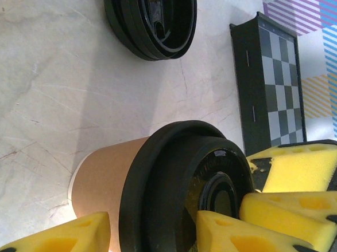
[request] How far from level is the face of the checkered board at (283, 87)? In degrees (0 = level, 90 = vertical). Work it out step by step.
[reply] Normal (right, down, forward): (0.73, -0.09, -0.68)
Up: (0.73, -0.09, -0.68)
Result: 0°.
